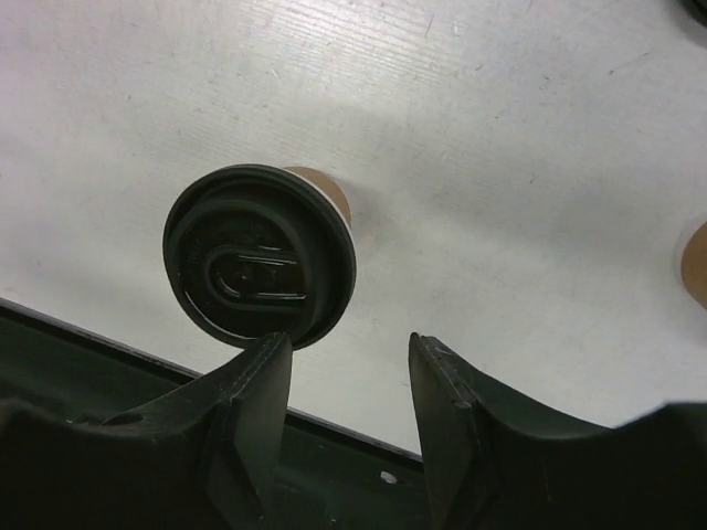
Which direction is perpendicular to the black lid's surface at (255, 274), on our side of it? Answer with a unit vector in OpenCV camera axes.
(-0.22, 0.40, -0.89)
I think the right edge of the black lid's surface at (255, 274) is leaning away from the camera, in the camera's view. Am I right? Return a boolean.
False
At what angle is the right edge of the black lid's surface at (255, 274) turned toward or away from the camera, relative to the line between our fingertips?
13 degrees toward
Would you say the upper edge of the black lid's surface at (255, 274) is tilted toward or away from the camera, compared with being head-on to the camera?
Toward
